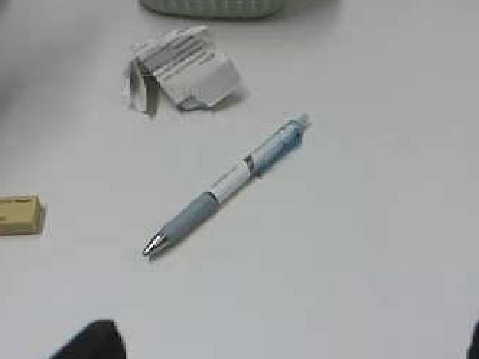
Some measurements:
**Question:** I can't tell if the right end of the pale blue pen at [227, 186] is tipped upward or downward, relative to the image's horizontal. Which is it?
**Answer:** Upward

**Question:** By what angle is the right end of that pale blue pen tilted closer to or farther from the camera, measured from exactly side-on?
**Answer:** Farther from the camera by 27 degrees

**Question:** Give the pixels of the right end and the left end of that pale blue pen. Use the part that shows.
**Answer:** [309, 119] and [144, 255]

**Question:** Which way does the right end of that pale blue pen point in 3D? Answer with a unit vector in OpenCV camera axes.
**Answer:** x=0.68, y=-0.57, z=0.47

